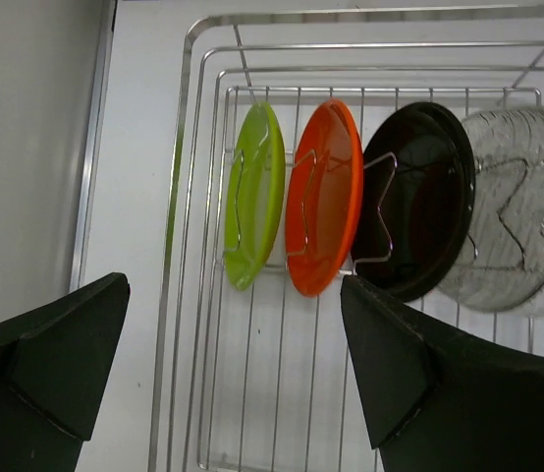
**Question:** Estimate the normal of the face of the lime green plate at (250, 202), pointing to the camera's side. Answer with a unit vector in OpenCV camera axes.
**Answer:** (-0.93, -0.09, -0.36)

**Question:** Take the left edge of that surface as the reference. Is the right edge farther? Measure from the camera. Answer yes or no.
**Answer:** no

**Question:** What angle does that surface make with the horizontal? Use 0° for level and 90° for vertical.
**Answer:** 63 degrees

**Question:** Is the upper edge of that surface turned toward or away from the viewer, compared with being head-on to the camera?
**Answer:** away

